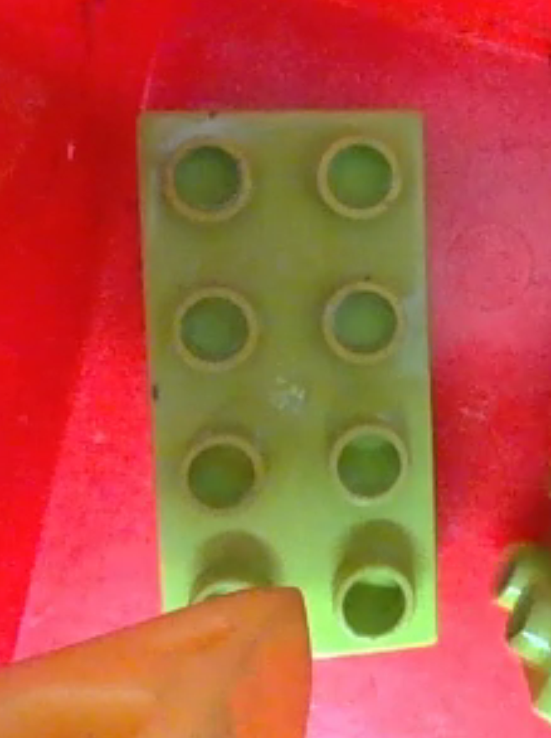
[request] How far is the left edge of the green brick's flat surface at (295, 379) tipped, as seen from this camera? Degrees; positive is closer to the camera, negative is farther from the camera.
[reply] -2
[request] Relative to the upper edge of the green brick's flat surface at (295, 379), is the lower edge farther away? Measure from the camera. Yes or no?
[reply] Yes
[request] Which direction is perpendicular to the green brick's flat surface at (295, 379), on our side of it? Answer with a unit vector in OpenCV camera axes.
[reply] [-0.05, 0.16, -0.99]
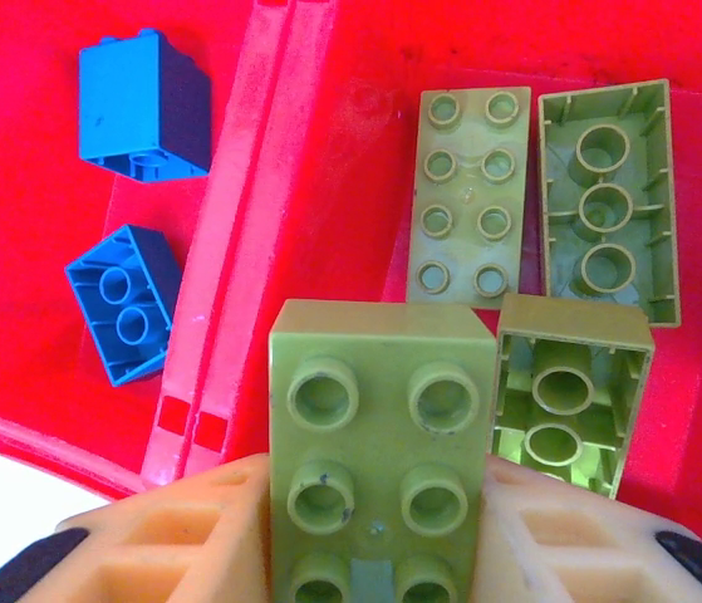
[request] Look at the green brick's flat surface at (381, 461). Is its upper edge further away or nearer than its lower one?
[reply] Nearer
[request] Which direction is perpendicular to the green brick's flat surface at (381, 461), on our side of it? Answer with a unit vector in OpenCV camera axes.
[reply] [-0.02, 0.20, -0.98]
